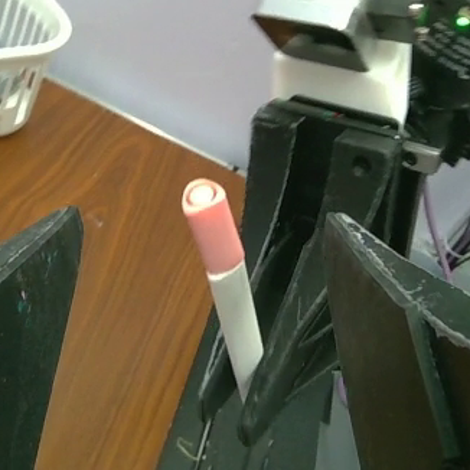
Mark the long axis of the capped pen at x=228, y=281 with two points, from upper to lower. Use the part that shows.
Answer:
x=201, y=178 and x=257, y=394
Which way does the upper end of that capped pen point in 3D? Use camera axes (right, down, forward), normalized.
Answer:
x=-0.15, y=-0.66, z=-0.74
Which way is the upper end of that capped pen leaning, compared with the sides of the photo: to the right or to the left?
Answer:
left
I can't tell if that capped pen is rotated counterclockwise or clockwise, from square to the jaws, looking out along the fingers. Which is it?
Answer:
CCW
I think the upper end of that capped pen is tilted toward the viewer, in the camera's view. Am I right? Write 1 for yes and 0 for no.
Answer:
1
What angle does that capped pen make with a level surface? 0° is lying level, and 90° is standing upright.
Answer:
59°
